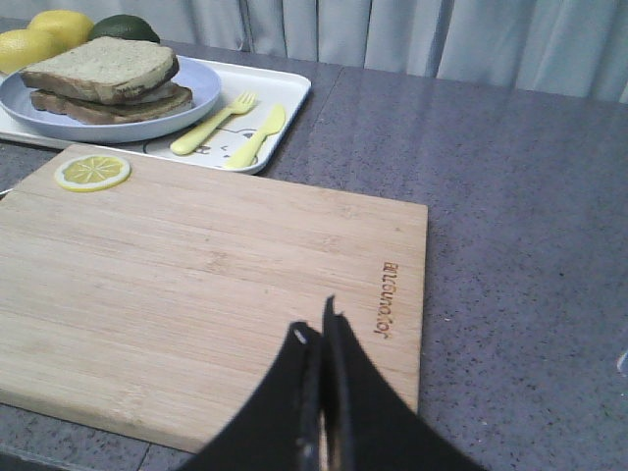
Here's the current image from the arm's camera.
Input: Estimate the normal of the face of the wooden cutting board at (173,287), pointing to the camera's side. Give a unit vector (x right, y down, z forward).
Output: (0.07, -0.78, -0.62)
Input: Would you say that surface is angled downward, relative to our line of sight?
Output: No
